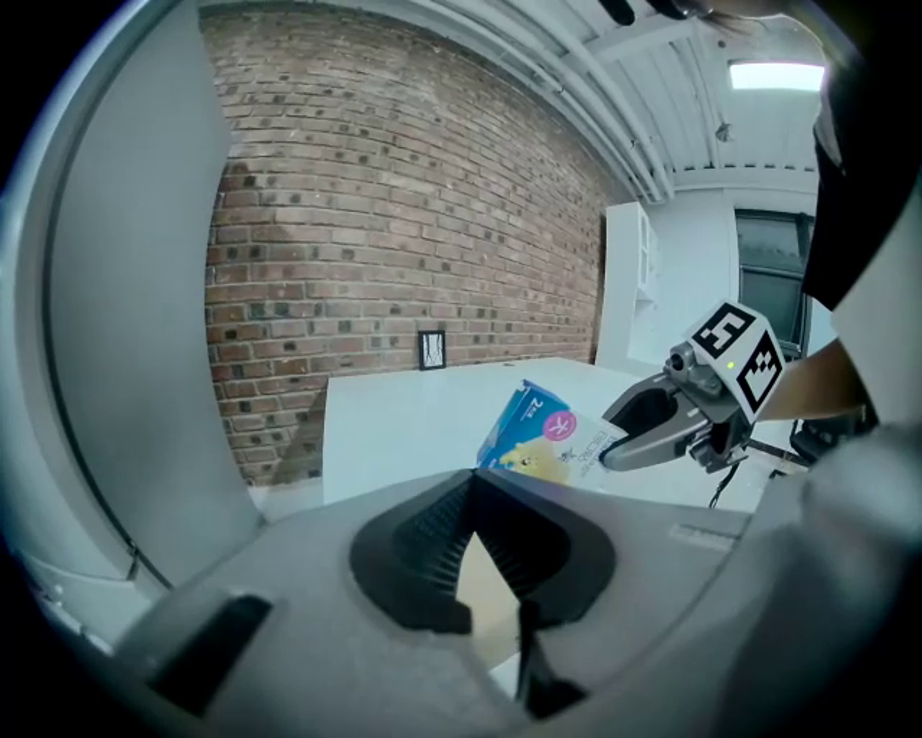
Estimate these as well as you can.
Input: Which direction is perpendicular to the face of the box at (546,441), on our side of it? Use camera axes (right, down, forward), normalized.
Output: [-0.05, 0.23, -0.97]
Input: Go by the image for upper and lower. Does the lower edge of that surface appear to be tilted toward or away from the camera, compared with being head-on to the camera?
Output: away from the camera
